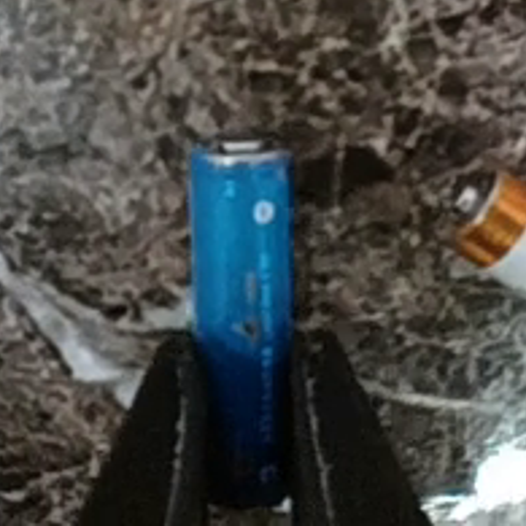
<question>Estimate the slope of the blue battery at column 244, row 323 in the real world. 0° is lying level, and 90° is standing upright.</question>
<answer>2°</answer>
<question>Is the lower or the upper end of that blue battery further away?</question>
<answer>the lower end</answer>
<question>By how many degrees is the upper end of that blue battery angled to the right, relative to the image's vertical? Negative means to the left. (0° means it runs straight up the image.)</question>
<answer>-3</answer>
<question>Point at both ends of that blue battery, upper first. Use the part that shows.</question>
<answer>column 234, row 141 and column 253, row 506</answer>
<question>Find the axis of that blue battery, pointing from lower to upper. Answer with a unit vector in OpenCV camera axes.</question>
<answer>[-0.05, -0.95, -0.31]</answer>
